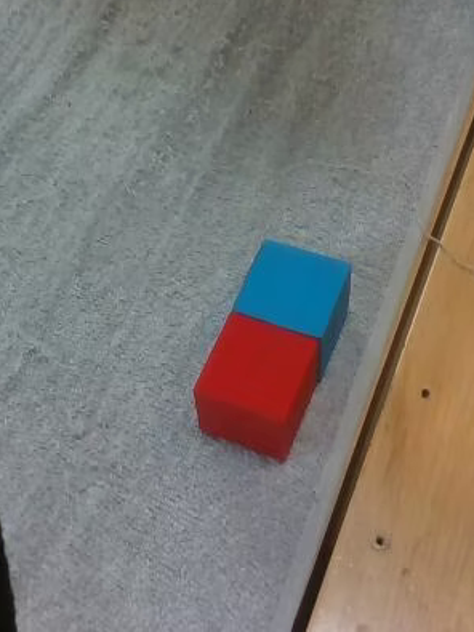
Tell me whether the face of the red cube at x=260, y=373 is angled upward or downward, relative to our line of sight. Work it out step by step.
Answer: Normal (right, down, forward): (-0.09, -0.42, -0.90)
Result: Upward.
